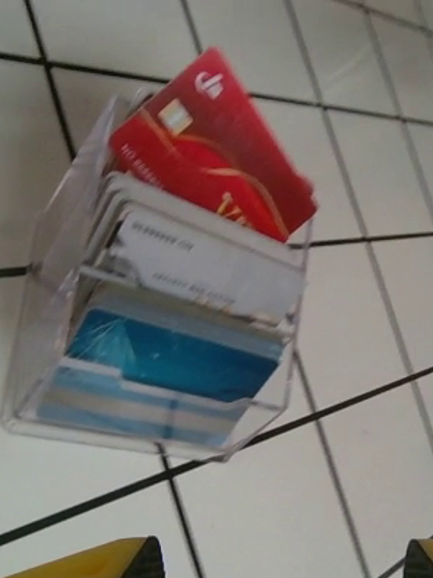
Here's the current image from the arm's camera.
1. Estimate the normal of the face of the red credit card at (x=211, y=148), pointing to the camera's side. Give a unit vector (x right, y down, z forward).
[0.37, 0.42, -0.83]
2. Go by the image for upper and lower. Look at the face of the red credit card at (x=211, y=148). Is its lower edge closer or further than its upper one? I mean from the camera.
Further.
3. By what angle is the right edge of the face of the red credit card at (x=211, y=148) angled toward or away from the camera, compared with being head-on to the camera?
22° away.
